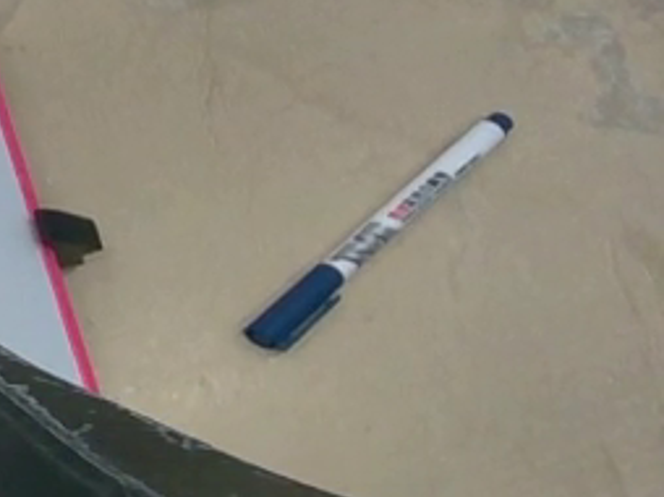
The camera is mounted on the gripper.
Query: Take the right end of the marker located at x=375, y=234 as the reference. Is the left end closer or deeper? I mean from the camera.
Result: closer
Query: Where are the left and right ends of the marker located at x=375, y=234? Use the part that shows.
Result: x=258, y=345 and x=504, y=114
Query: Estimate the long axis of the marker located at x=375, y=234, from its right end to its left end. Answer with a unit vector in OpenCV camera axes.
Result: x=-0.56, y=0.62, z=-0.55
